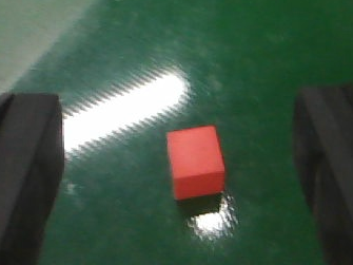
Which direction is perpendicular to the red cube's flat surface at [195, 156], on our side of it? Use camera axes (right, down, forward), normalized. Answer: [-0.03, -0.51, -0.86]
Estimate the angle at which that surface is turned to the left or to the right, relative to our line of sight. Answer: 0°
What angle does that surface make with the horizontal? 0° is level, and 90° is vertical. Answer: 1°
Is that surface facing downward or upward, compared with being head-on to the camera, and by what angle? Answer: 28° up
